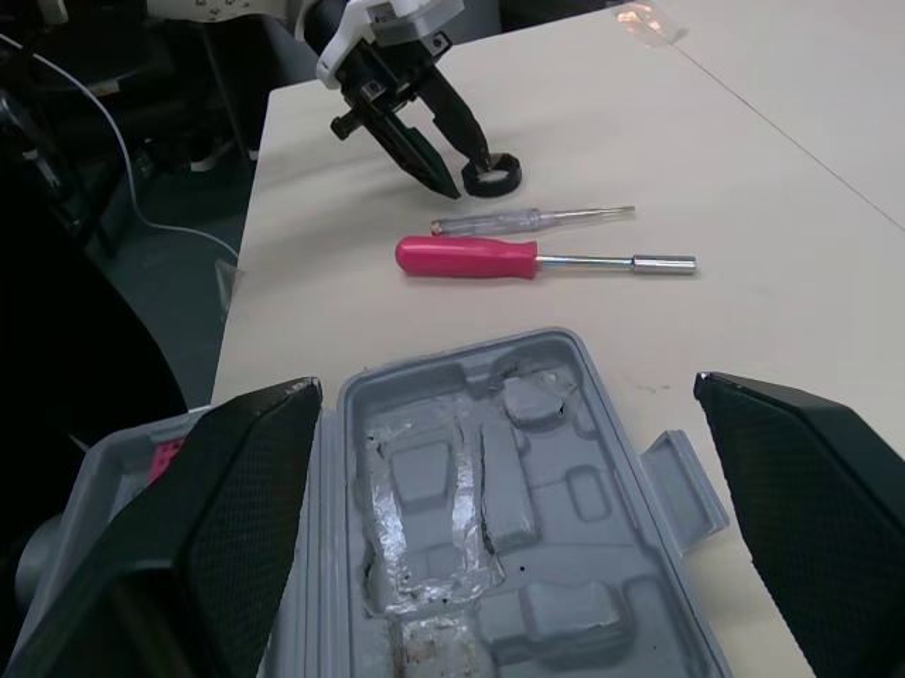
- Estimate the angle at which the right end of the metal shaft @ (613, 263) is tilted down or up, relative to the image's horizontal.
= Down by 2 deg
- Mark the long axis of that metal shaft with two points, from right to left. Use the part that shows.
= (696, 266) and (536, 261)
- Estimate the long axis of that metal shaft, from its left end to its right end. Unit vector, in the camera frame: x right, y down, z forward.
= [0.93, 0.07, -0.35]
